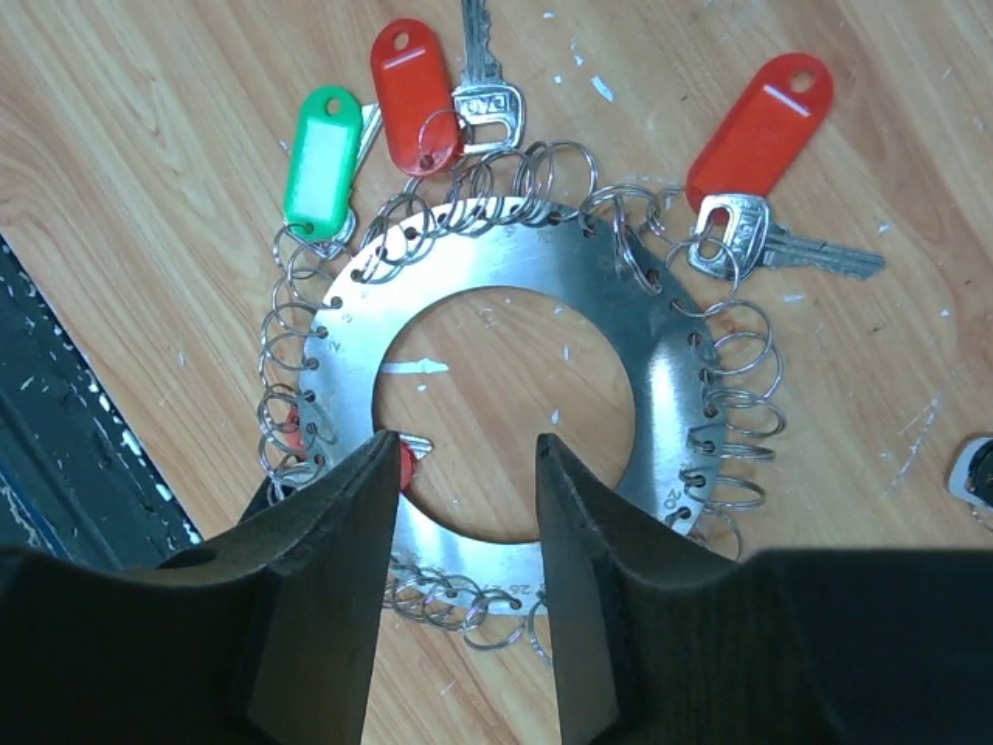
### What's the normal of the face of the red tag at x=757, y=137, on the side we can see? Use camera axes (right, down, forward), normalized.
x=-0.23, y=0.17, z=-0.96

